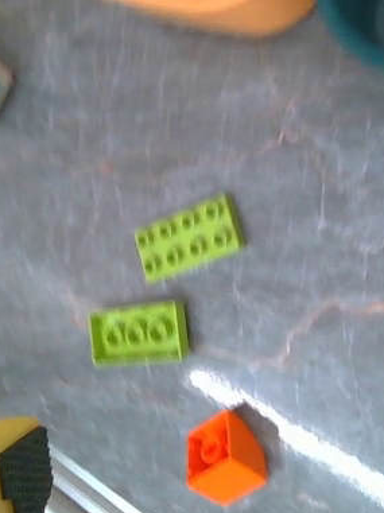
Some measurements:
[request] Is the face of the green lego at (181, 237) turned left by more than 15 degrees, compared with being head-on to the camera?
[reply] Yep.
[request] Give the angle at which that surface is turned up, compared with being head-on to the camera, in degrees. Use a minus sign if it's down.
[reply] 4
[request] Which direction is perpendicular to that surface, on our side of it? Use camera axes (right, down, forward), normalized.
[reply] (-0.50, -0.03, -0.86)
